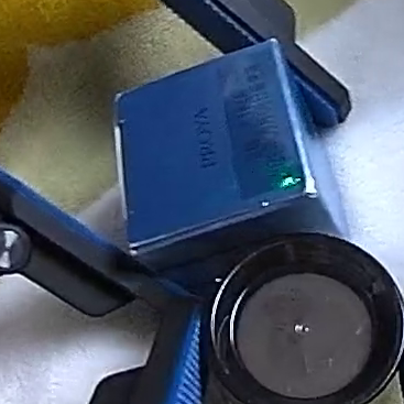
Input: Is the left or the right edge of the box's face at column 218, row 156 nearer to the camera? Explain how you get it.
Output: Normal (right, down, forward): (-0.32, -0.48, -0.82)
Result: right
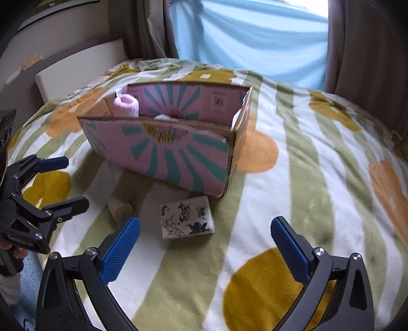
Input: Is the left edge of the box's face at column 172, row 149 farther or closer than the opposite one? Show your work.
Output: Normal (right, down, forward): (-0.36, 0.62, -0.69)
Result: farther
